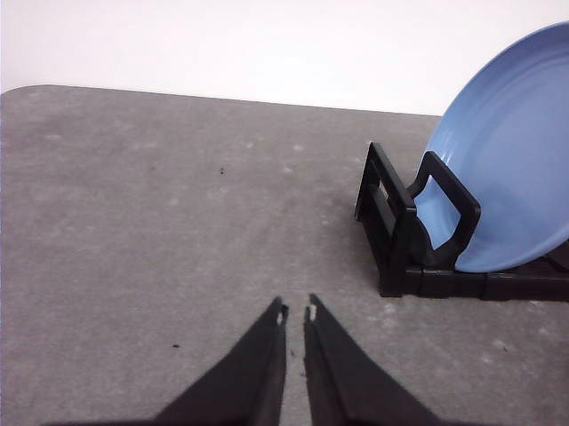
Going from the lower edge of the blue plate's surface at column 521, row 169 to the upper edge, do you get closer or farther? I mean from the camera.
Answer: farther
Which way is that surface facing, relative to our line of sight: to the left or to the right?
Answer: left
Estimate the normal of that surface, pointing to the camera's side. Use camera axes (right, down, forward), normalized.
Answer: [-0.92, -0.32, -0.22]
